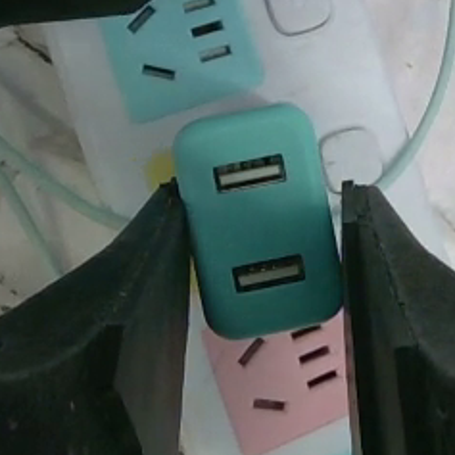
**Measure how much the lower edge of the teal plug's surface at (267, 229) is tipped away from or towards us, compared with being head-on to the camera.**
away from us by 7°

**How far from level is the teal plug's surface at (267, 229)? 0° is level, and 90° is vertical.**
12°

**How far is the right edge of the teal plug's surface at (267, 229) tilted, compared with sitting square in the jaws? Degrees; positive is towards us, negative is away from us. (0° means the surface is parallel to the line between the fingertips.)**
-4

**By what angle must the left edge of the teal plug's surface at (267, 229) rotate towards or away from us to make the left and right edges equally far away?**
0°

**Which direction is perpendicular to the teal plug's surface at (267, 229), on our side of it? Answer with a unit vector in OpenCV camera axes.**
(-0.06, 0.12, -0.99)

